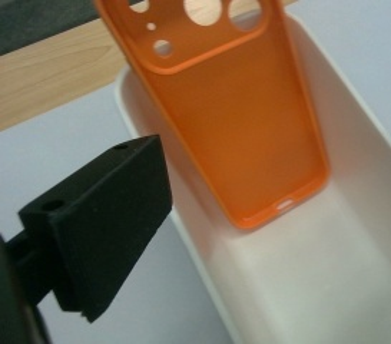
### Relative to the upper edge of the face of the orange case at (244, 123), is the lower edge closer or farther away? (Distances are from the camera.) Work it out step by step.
Normal (right, down, forward): [0.14, 0.48, -0.86]
Result: Farther away.

